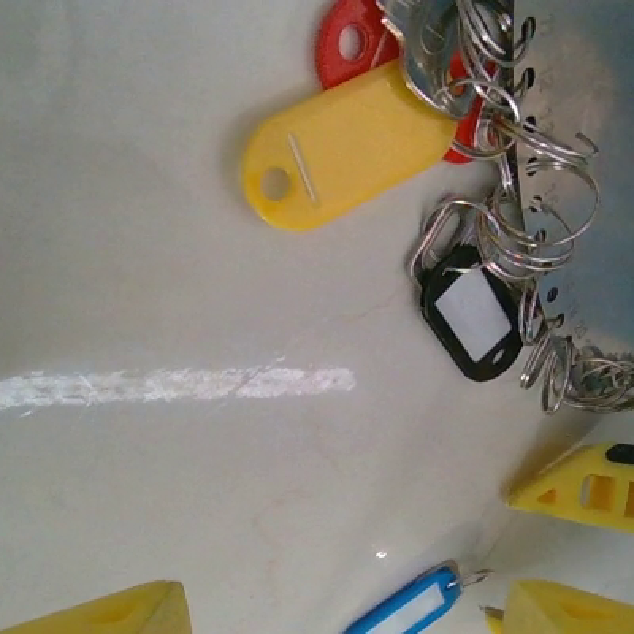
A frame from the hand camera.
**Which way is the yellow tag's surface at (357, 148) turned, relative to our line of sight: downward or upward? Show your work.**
Normal (right, down, forward): x=0.47, y=0.38, z=-0.79
Result: down

